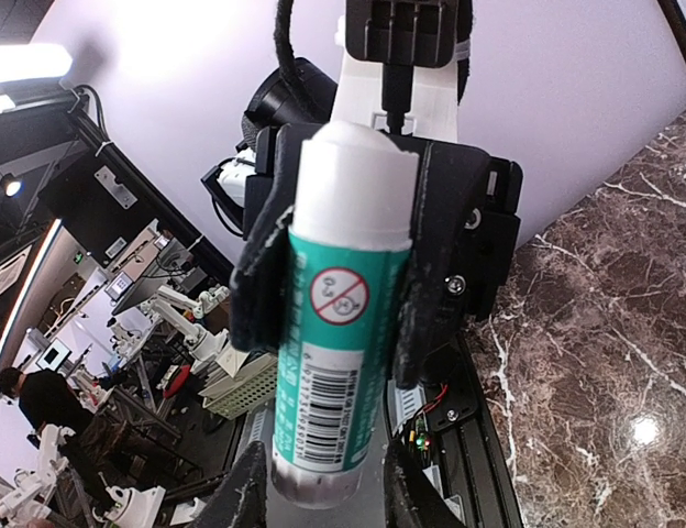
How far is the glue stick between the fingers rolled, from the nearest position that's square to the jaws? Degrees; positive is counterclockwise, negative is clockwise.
-6
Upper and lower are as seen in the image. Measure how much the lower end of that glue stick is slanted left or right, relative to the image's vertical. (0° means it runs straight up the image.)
7° left
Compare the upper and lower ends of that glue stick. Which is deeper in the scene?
The lower end
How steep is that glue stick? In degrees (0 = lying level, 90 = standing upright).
43°
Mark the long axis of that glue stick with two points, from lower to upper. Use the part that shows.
312,508 and 359,124
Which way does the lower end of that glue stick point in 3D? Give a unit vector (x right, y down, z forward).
(-0.11, 0.95, 0.28)
